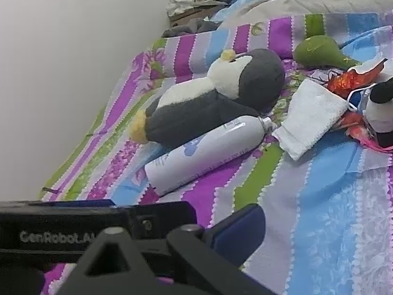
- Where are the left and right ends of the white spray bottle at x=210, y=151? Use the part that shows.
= x=148, y=184 and x=272, y=120
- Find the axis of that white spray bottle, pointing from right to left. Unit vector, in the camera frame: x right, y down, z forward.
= x=-0.89, y=0.44, z=0.05
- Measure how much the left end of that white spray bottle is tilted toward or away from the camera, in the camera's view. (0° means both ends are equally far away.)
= 1° away
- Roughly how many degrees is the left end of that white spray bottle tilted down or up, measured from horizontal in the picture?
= 27° down
